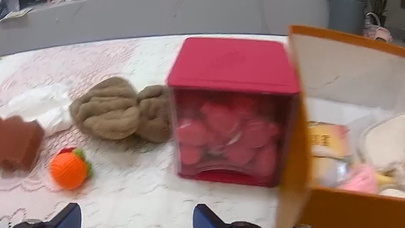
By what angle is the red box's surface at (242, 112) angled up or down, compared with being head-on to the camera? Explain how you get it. Normal (right, down, forward): (-0.12, 0.48, -0.87)
Result: down by 28 degrees
